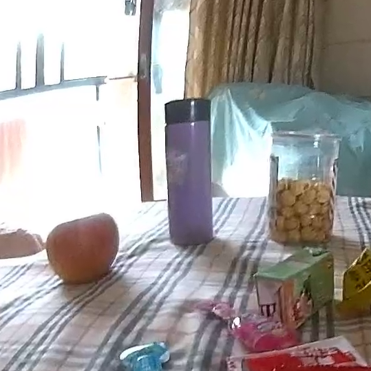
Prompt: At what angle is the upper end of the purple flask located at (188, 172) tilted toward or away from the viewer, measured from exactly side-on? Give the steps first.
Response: Ends: upper (188, 97); lower (191, 247)
Axis, lower to upper (right, down, forward): [-0.05, -0.99, -0.09]
Result: toward the viewer by 4 degrees

